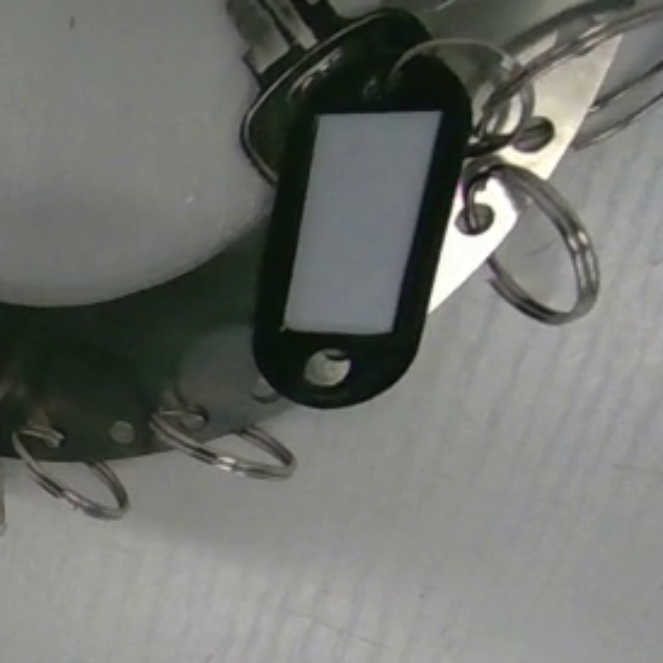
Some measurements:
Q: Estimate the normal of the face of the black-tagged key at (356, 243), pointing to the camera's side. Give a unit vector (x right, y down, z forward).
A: (-0.03, 0.22, -0.98)
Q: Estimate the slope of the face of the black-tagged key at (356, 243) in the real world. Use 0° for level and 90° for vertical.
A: 4 degrees
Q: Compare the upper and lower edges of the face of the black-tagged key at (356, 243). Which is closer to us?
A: the upper edge
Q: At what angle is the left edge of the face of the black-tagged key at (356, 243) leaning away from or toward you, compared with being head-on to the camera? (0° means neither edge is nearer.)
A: away from me by 1 degree
